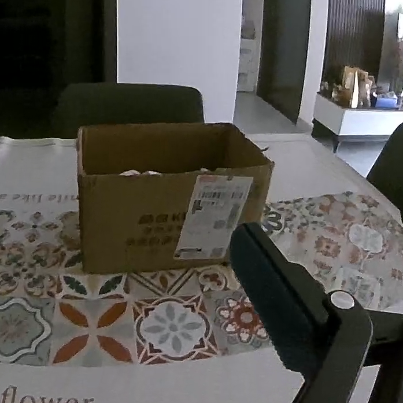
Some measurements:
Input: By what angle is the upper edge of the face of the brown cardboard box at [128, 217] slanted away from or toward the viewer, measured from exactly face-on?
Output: Toward by 38°
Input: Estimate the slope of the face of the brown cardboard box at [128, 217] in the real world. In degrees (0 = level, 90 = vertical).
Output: 89°
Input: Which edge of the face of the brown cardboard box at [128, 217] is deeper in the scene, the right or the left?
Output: Right
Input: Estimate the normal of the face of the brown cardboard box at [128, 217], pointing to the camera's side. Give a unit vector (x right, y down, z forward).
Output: x=0.29, y=0.57, z=-0.77
